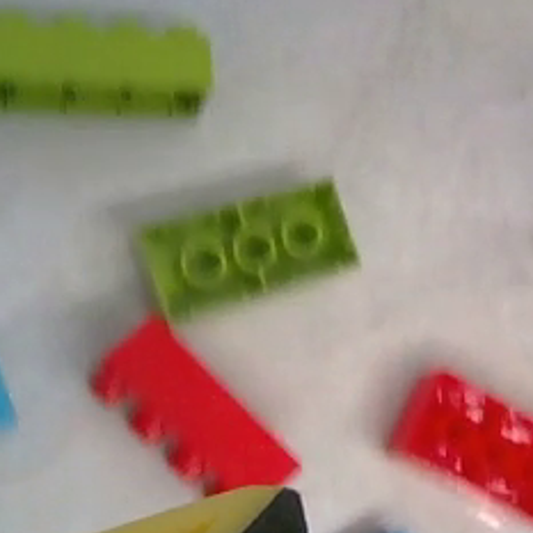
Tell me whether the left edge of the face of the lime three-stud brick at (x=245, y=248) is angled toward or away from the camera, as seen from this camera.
Toward

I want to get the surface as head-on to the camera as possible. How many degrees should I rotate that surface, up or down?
Turn it 8 degrees down

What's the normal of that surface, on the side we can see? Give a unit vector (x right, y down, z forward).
[0.23, -0.12, -0.96]

